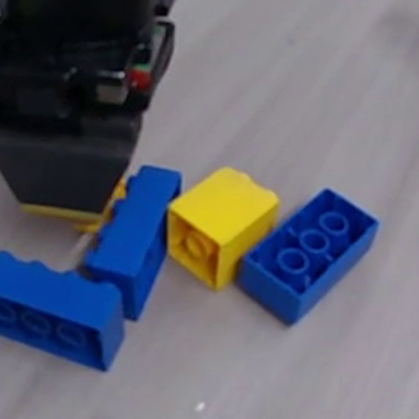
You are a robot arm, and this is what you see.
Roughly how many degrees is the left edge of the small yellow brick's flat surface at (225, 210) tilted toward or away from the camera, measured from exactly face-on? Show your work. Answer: Normal (right, down, forward): [0.07, -0.68, -0.73]
Result: 7 degrees toward the camera.
